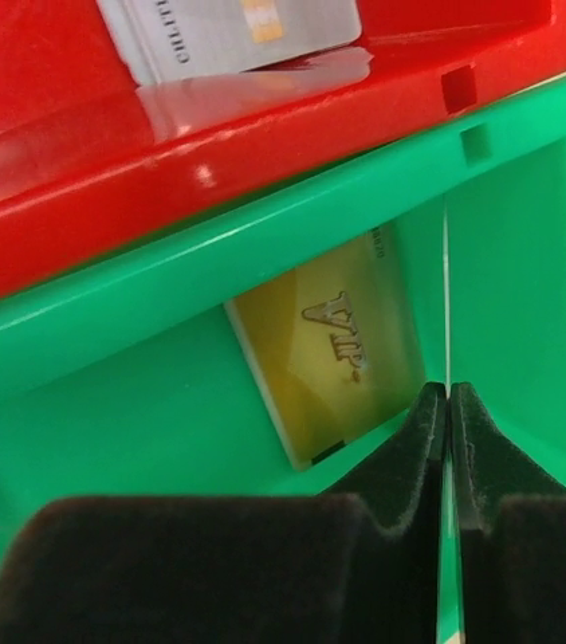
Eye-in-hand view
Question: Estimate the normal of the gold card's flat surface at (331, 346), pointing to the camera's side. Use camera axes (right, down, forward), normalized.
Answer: x=0.38, y=0.30, z=-0.88

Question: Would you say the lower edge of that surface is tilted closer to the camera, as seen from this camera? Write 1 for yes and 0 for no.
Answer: 0

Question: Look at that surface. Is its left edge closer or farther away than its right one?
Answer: closer

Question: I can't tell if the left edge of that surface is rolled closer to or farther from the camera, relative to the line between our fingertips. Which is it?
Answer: closer to the camera

